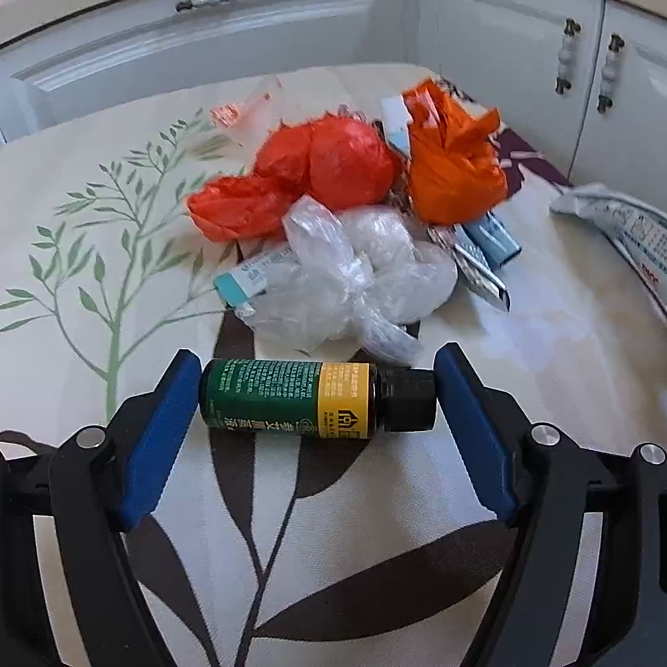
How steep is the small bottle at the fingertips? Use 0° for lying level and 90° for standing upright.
2°

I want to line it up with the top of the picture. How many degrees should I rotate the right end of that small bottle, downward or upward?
Turn it 4° up

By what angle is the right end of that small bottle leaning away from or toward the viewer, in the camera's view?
5° toward

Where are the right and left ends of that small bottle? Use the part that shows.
(435,404) and (199,388)

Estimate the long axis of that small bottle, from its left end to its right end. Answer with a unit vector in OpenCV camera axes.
(1.00, 0.05, -0.05)

